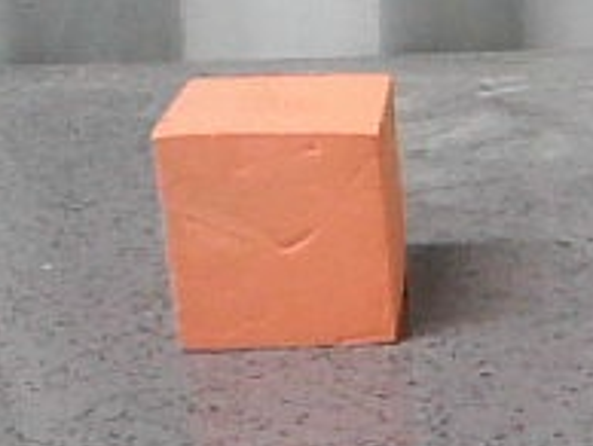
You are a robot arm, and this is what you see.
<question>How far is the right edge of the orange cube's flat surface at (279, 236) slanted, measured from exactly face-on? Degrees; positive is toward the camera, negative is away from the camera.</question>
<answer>8</answer>
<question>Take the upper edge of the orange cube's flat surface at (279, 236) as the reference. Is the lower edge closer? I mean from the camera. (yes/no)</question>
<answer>No</answer>
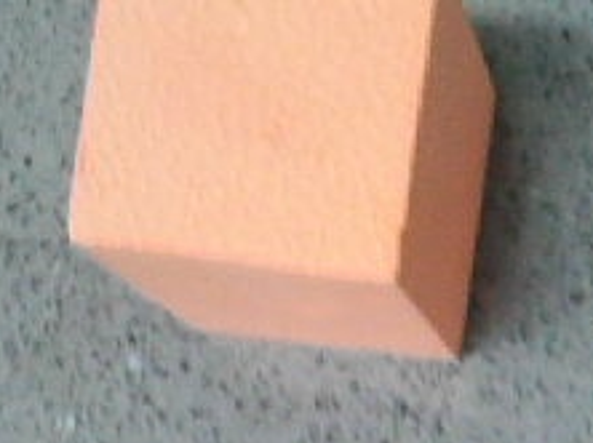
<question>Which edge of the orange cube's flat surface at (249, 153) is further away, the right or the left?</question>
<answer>Left</answer>
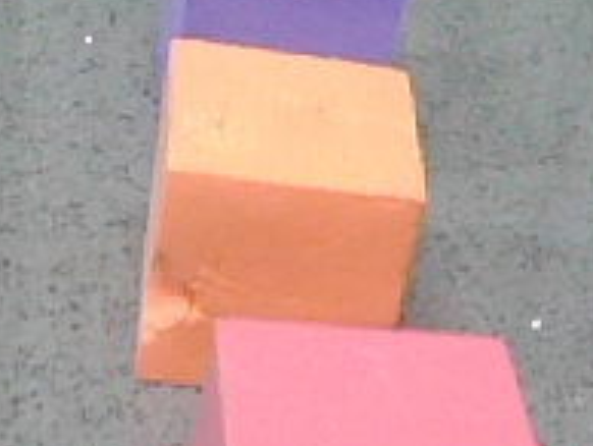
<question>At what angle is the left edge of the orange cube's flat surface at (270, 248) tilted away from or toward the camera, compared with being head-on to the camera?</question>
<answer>2 degrees away</answer>
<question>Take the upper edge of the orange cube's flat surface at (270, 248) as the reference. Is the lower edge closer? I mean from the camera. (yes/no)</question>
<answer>No</answer>
